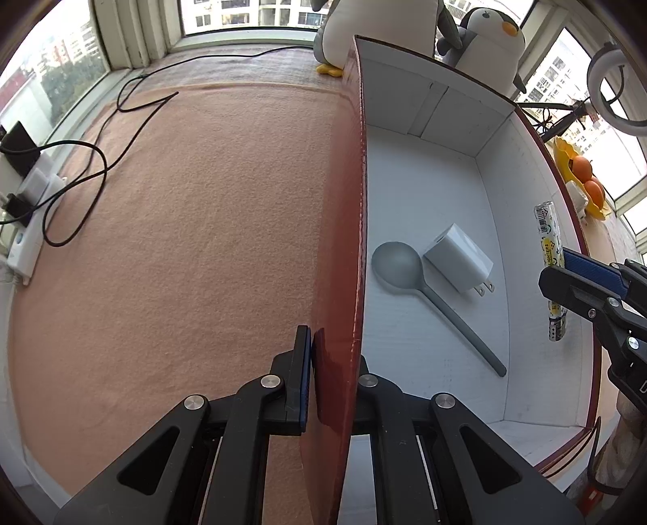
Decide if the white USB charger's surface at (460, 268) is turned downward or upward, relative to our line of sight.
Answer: down
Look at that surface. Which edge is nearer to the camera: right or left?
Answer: right
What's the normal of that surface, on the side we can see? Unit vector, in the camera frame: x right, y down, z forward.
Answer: (-0.63, 0.60, -0.50)
